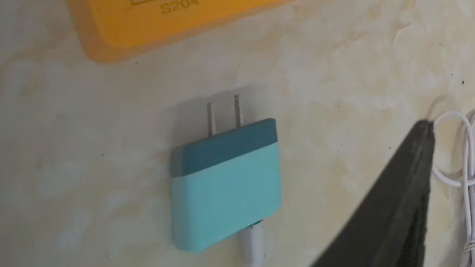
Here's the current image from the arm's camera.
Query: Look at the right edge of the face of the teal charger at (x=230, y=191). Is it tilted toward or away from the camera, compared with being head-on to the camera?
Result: Away.
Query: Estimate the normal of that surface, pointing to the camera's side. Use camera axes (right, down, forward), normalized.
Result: (0.33, 0.01, -0.94)
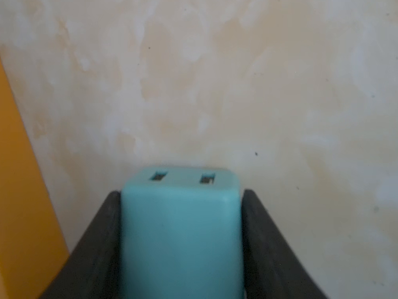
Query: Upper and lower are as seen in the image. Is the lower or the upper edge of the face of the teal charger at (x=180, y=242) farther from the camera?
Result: Lower.
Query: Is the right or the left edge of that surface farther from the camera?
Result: Left.
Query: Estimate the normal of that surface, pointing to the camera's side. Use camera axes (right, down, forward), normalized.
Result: (-0.10, 0.16, -0.98)
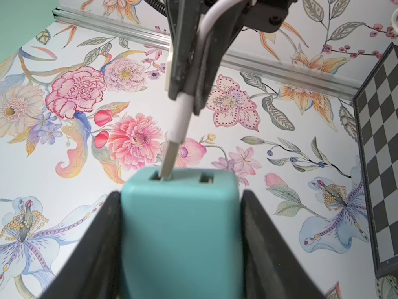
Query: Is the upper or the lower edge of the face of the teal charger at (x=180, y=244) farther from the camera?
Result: Lower.
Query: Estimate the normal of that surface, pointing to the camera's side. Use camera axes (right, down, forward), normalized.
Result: (-0.01, 0.27, -0.96)
